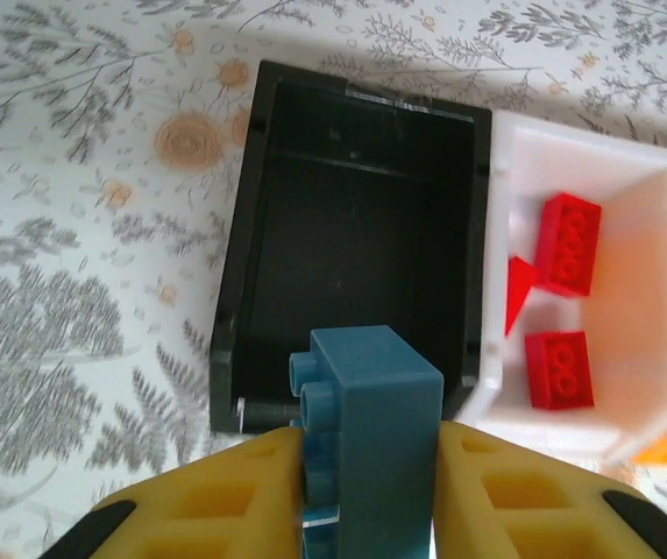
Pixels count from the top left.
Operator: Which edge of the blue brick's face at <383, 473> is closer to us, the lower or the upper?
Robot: Upper.
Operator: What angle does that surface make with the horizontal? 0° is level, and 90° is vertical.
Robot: 19°.
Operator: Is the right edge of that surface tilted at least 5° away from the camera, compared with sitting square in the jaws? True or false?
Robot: True.
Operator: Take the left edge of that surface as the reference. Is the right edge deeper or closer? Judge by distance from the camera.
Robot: Deeper.
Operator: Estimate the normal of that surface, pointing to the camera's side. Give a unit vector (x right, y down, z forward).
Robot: (0.19, 0.17, -0.97)
